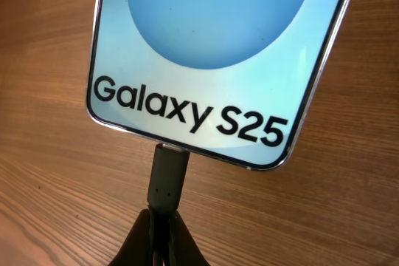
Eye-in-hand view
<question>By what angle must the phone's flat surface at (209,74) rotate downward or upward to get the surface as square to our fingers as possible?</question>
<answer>turn it down by 16 degrees</answer>
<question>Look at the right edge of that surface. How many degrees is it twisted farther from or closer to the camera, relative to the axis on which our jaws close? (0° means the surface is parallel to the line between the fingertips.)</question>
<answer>closer by 15 degrees</answer>
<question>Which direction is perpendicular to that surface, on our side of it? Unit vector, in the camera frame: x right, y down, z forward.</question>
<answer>(-0.10, 0.15, -0.98)</answer>
